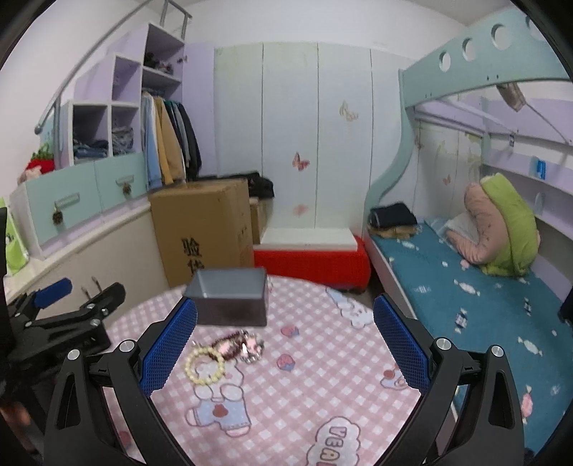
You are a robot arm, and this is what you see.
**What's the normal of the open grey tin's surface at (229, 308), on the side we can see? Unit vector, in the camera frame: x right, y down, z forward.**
x=0.04, y=0.36, z=-0.93

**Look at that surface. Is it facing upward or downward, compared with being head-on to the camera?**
Downward

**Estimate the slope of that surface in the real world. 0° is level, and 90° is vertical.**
89 degrees

